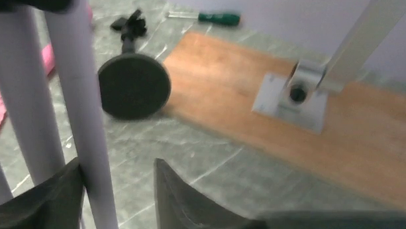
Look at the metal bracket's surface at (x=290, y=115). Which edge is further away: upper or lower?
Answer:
the upper edge
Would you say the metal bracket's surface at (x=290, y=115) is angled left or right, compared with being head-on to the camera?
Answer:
right
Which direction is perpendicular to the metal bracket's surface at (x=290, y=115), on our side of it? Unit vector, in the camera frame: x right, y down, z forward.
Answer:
(0.16, -0.66, -0.74)
